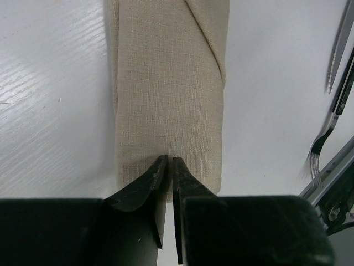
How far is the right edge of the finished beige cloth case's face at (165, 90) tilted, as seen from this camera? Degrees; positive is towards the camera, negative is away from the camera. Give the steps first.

Normal (right, down, forward): x=0.11, y=0.07, z=-0.99
Result: -4

